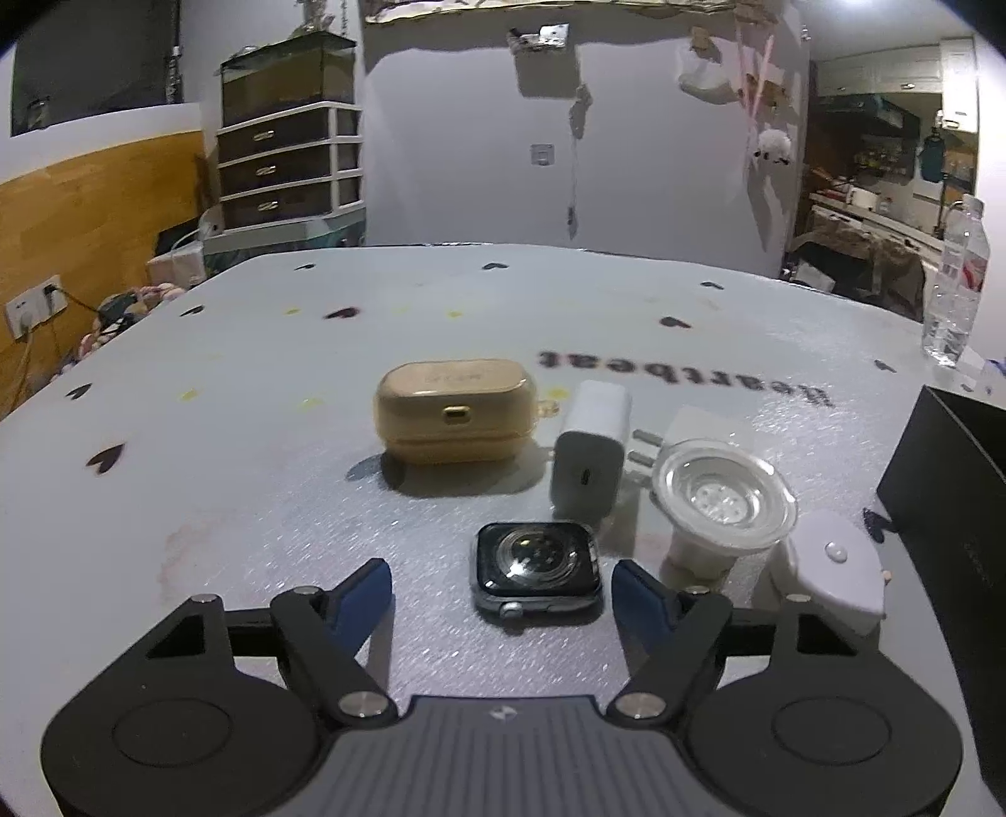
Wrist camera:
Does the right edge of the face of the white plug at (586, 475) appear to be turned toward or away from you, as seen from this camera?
toward
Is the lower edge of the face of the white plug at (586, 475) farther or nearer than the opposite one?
farther
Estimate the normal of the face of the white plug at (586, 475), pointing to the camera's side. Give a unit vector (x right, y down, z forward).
(-0.31, 0.44, -0.84)
